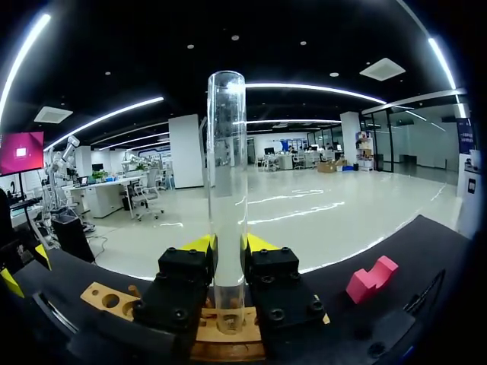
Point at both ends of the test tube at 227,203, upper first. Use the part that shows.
226,71 and 231,334
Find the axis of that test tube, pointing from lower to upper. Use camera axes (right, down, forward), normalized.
(-0.01, -1.00, -0.05)
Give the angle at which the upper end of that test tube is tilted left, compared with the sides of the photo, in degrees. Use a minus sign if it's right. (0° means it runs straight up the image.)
1
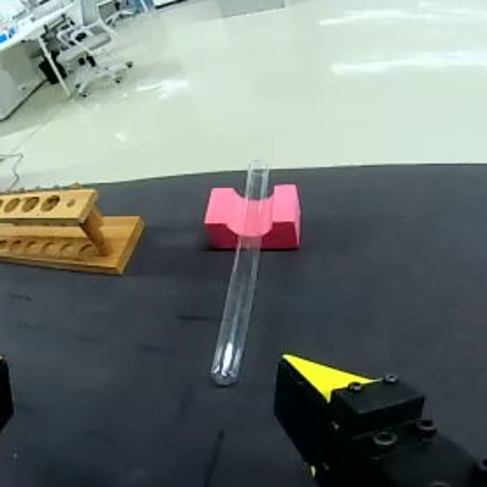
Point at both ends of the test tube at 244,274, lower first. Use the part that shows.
220,386 and 261,161
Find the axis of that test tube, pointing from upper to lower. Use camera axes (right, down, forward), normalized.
(-0.15, 0.88, -0.45)
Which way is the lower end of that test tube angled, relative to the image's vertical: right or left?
left
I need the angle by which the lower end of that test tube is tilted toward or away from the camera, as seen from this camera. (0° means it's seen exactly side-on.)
24 degrees toward the camera
